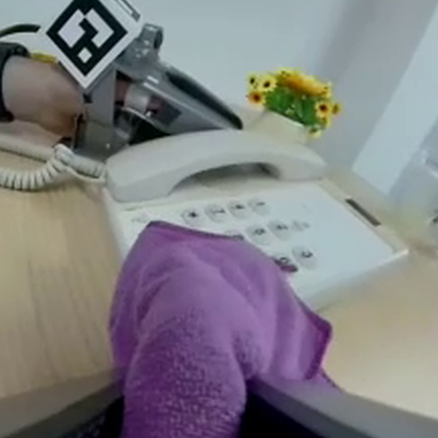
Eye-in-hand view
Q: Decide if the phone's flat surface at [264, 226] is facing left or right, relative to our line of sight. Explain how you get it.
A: Normal (right, down, forward): [0.17, -0.75, -0.64]
Result: Right
